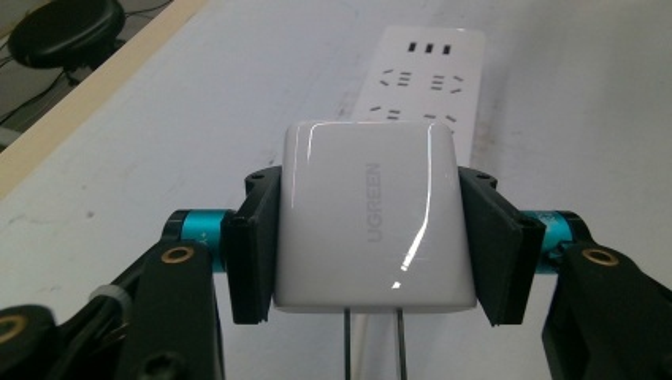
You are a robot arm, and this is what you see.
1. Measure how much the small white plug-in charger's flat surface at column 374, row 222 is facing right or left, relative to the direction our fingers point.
Left by 5°
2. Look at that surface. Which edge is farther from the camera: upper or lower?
The upper edge
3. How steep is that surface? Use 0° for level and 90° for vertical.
13°
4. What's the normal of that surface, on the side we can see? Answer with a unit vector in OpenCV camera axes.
[-0.06, -0.37, -0.93]
